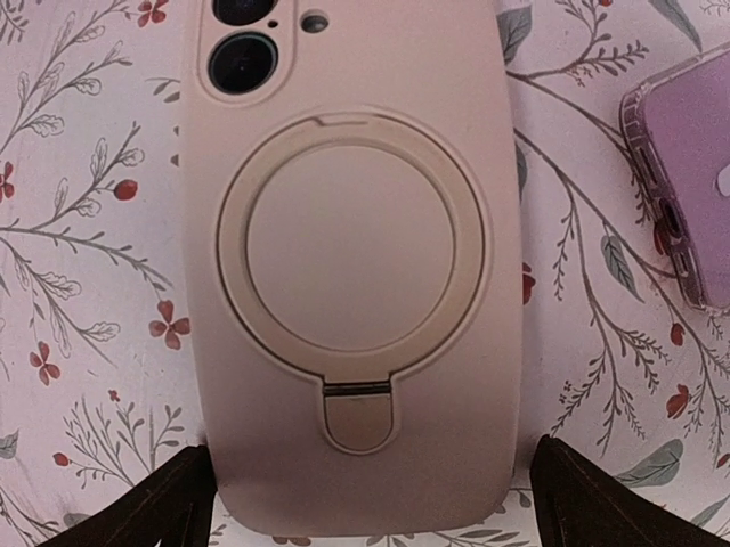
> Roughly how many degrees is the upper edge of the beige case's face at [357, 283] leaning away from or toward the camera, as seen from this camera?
Toward by 6 degrees.
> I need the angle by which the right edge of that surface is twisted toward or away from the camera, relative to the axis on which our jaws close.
Away by 1 degree.
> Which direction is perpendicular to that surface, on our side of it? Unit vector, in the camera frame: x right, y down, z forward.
x=0.01, y=0.07, z=-1.00
